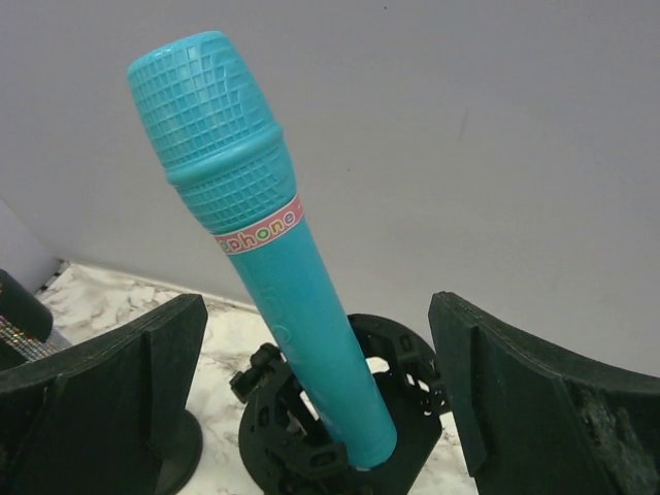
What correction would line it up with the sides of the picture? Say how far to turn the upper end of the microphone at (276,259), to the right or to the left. turn it right by 26 degrees
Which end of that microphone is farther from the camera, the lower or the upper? lower
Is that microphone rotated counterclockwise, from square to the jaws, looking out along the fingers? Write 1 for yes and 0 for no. 1
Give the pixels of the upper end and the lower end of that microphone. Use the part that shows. (172,42) and (376,466)
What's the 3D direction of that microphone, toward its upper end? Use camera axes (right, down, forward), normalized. x=-0.34, y=-0.84, z=-0.43
